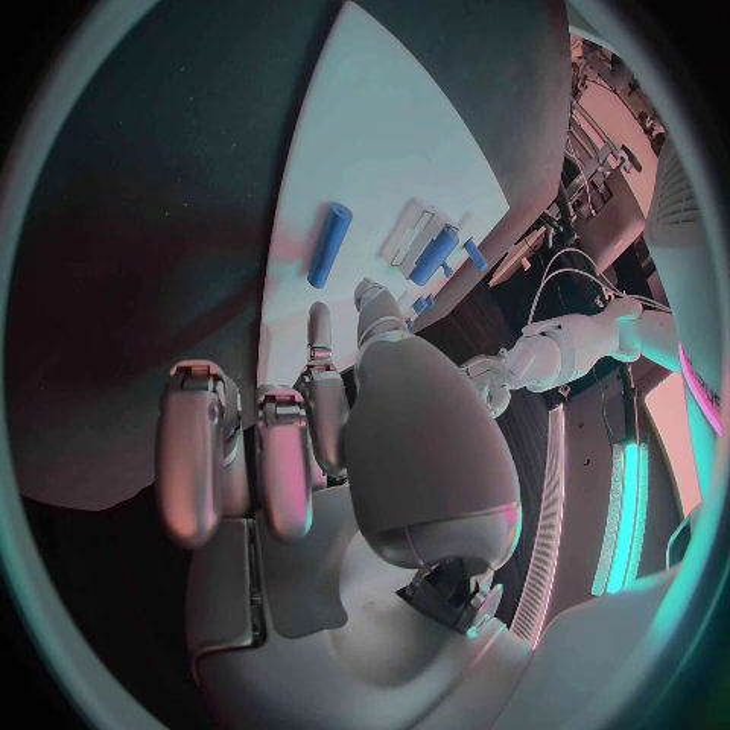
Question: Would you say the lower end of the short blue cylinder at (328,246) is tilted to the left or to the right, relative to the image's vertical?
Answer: To the left

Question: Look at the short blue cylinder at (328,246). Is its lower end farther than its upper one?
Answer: Yep

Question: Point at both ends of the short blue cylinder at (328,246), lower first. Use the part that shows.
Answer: (313,286) and (344,206)

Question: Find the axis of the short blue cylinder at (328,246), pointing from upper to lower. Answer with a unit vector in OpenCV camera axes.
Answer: [-0.48, 0.47, 0.74]

